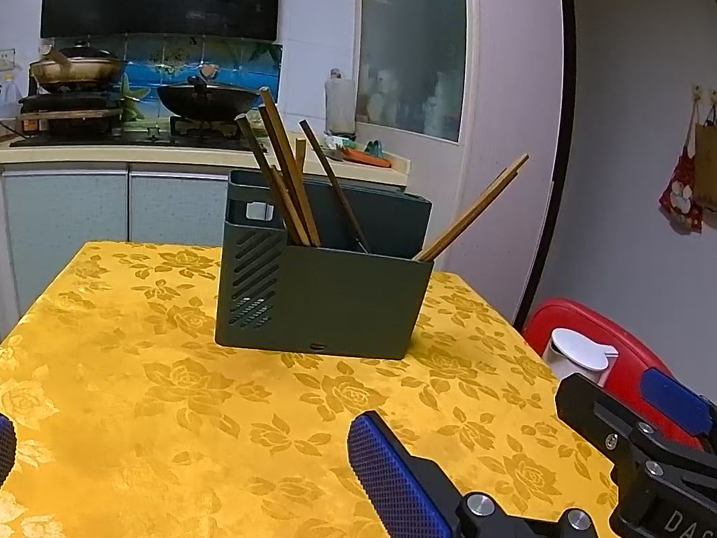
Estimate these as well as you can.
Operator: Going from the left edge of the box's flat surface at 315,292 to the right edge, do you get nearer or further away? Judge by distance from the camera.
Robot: Further away
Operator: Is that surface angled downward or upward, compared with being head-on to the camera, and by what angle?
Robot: 27 degrees down
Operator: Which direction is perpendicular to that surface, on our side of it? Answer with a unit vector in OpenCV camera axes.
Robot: (0.24, 0.41, -0.88)
